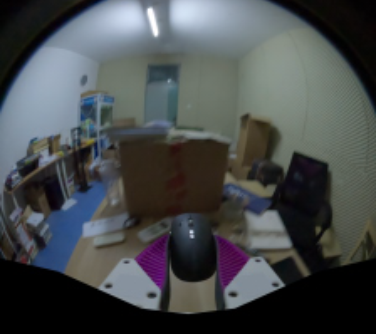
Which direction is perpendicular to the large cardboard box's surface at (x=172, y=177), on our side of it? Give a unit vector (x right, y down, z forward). (0.23, 0.31, -0.92)
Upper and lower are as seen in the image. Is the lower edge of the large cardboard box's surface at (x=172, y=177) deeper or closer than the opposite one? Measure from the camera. deeper
